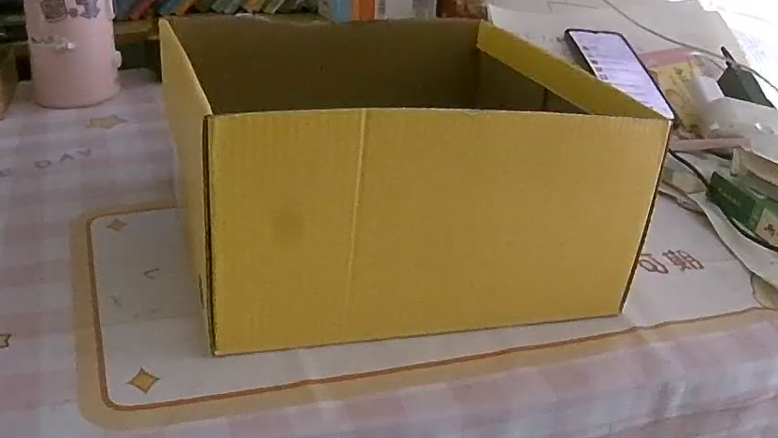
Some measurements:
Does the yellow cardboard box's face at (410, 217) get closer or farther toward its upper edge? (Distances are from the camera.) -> closer
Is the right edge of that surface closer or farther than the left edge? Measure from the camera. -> farther
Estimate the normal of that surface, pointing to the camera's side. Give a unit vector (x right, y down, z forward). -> x=0.34, y=0.45, z=-0.82
